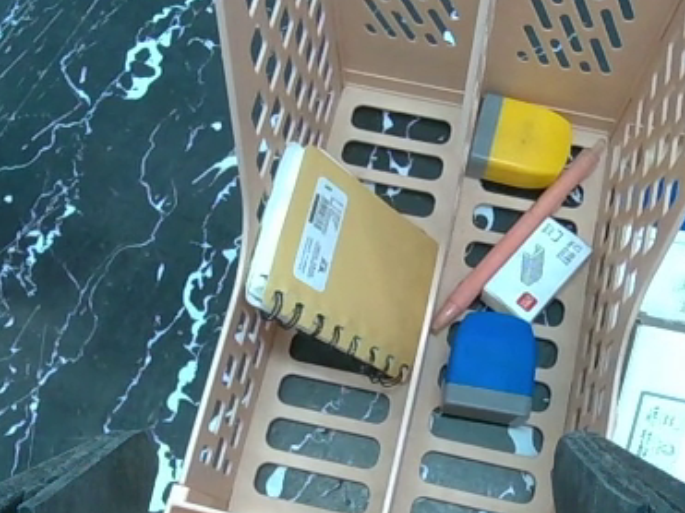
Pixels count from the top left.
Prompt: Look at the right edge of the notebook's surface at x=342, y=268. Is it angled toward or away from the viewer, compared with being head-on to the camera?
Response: away

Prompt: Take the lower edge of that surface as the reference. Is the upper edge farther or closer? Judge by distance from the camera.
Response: farther

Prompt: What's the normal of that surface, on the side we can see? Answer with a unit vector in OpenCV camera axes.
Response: x=0.69, y=-0.13, z=-0.71

